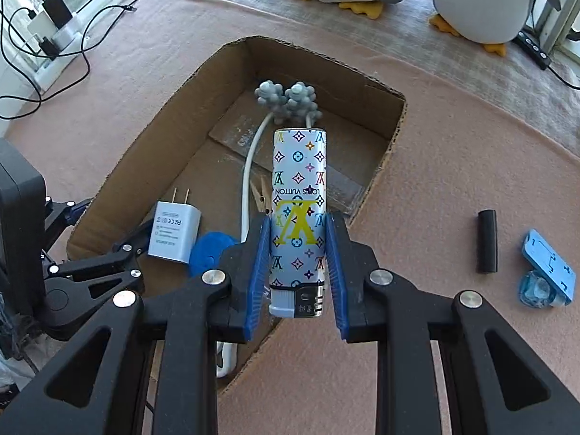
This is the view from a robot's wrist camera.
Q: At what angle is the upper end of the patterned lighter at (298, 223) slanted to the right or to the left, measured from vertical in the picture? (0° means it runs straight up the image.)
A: 2° right.
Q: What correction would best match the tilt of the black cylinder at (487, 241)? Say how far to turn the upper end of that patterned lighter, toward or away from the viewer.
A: Turn it 11° away from the viewer.
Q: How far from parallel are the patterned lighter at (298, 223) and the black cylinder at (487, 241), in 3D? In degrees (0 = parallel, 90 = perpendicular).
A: 12°.
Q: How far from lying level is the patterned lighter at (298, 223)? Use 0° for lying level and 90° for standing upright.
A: 13°.
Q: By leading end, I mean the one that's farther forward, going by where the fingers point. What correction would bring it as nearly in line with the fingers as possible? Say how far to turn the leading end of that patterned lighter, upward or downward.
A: Turn it 60° down.
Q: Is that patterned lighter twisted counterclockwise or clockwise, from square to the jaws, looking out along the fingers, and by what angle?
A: 3° CW.
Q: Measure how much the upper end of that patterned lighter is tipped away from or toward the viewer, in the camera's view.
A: 0°.
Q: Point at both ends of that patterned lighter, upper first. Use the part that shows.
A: (301, 128) and (294, 317)
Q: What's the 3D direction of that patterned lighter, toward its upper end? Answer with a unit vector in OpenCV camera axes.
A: [0.04, -1.00, 0.02]
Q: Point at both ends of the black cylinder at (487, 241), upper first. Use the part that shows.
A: (486, 209) and (487, 273)
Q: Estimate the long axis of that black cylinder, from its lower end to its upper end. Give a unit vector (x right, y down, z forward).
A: [0.15, -0.97, 0.21]
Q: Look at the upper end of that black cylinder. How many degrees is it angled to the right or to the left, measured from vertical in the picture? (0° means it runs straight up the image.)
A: 1° left.
